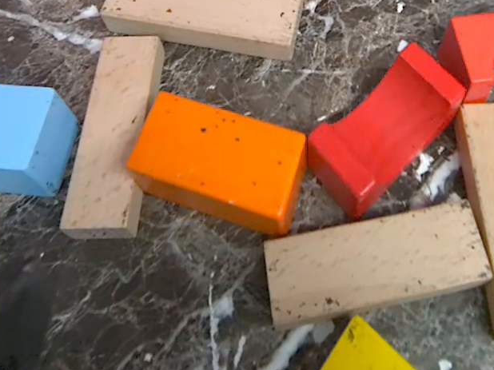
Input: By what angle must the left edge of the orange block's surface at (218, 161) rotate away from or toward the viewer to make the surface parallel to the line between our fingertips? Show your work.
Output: Normal (right, down, forward): (-0.12, -0.28, -0.95)
Line between the fingertips: (0.99, 0.01, -0.11)
Result: Turn it 1° toward the viewer
